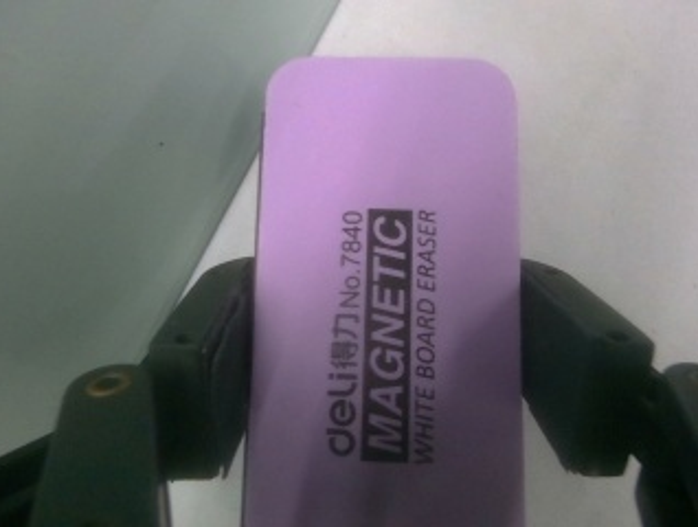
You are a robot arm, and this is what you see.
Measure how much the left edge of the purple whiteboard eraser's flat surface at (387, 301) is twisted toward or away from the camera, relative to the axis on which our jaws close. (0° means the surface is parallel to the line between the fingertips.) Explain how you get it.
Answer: Normal (right, down, forward): [0.03, -0.11, -0.99]
Line between the fingertips: [1.00, 0.00, 0.03]
Result: 0°.
